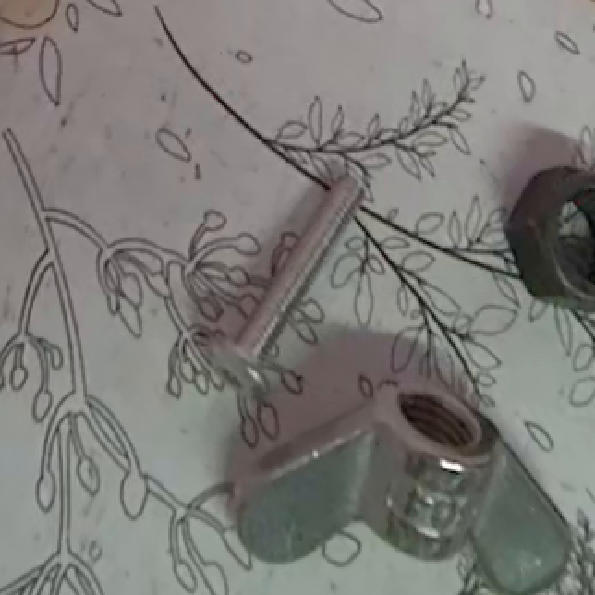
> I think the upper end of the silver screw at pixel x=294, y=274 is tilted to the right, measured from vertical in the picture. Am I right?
yes
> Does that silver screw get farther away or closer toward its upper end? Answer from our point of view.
farther away
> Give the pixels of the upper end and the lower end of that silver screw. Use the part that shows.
x=355, y=173 and x=230, y=380
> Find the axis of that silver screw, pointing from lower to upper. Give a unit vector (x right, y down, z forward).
(0.55, -0.77, 0.32)
